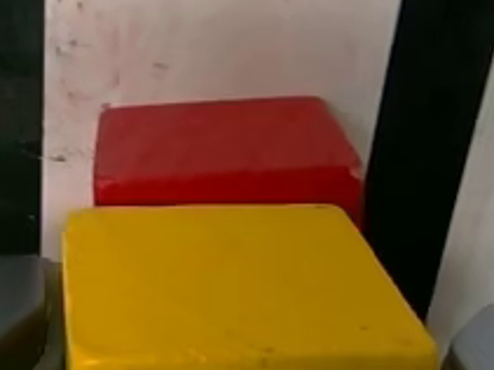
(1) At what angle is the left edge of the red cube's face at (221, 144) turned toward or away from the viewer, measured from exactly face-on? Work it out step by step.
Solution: Normal (right, down, forward): (0.03, -0.93, -0.36)
Result: 2 degrees toward
